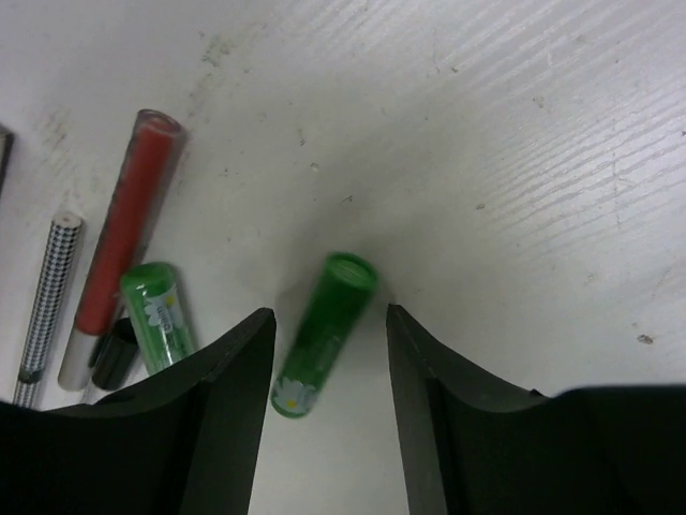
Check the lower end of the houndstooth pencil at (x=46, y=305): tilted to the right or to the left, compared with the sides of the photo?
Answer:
To the left
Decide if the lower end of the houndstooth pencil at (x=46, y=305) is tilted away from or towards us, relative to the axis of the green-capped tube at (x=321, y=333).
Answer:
Away from us
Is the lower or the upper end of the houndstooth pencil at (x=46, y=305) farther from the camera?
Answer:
The lower end
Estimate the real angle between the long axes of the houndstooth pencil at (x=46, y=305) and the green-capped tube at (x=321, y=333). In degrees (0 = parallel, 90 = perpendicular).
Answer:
11 degrees
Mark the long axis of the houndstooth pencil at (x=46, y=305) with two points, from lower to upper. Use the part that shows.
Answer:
(x=21, y=407) and (x=70, y=212)
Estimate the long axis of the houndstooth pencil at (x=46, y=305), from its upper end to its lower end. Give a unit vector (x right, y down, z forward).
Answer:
(-0.49, 0.75, 0.44)
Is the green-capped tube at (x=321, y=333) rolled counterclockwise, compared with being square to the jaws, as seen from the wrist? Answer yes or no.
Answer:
No
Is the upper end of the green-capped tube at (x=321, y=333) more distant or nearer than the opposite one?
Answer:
Nearer
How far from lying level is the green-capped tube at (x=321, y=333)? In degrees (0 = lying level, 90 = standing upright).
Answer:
9 degrees
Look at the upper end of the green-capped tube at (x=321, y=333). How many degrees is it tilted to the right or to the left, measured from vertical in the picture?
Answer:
25 degrees to the right
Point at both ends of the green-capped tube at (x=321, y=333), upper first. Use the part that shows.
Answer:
(x=357, y=256) and (x=283, y=415)
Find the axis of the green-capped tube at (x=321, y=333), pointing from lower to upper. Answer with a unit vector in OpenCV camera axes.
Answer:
(0.39, -0.86, -0.33)
